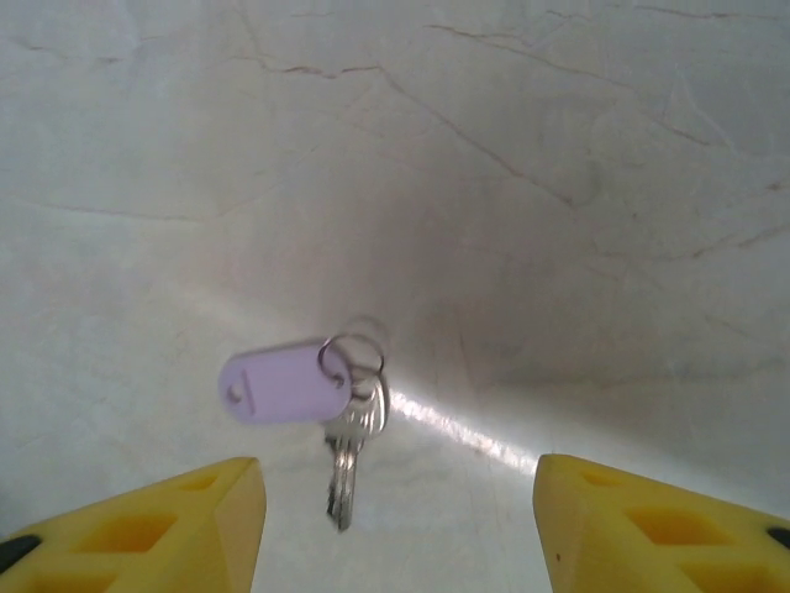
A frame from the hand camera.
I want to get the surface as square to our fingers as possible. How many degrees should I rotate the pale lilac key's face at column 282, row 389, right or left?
turn it right by 22°
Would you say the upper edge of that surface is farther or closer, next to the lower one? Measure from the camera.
closer
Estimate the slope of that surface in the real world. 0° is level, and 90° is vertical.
0°
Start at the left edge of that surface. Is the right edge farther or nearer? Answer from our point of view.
nearer
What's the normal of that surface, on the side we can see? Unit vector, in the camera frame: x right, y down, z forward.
x=-0.35, y=0.15, z=-0.92
